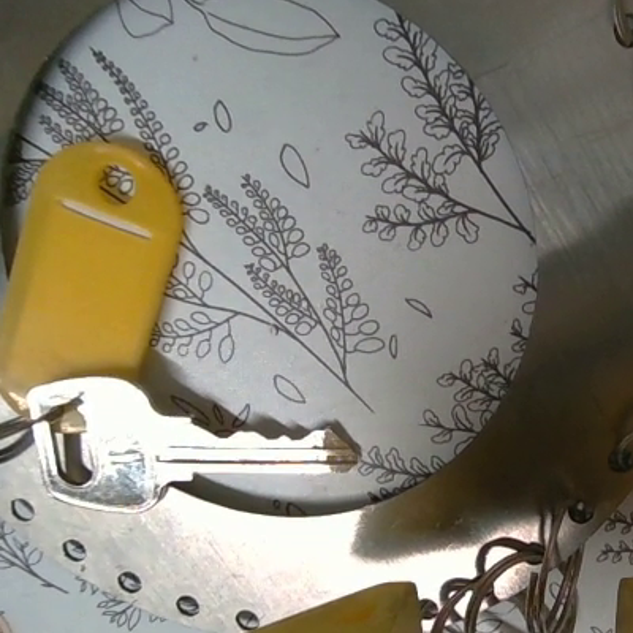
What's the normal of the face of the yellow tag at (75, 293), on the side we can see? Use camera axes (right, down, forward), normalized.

(-0.27, 0.13, -0.95)

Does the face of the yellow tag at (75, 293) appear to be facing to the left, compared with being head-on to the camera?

yes

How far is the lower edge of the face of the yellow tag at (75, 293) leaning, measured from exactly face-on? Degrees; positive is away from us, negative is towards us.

7

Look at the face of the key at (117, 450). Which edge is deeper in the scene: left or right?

the left edge

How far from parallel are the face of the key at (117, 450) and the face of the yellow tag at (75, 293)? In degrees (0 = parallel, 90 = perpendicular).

10°

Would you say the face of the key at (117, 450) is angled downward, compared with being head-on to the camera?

yes

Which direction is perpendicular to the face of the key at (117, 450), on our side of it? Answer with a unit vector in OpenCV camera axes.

(-0.31, 0.29, -0.91)

